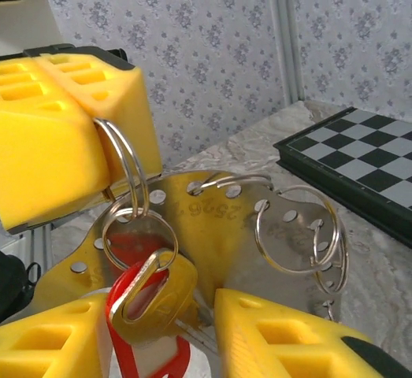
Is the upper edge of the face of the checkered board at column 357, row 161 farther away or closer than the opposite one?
Farther away

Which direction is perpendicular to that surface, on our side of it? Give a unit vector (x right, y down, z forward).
x=-0.27, y=-0.78, z=-0.56

